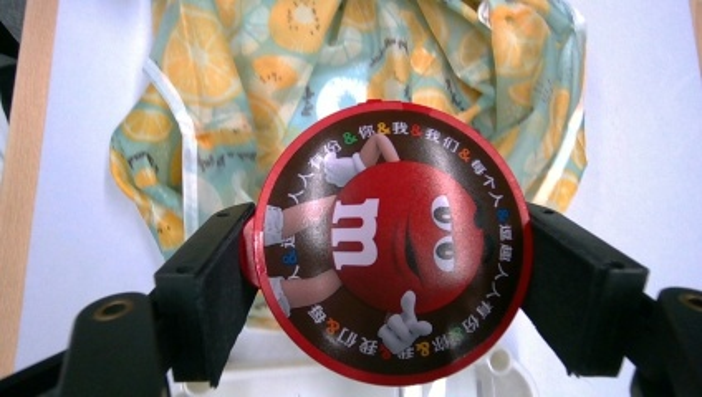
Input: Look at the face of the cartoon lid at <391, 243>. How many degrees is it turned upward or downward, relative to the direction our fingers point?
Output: Upward by 20 deg.
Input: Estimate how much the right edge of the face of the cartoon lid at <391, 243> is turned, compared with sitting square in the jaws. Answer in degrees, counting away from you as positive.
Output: 3
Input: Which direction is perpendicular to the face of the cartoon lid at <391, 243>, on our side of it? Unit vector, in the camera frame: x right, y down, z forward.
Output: (0.05, -0.04, -1.00)
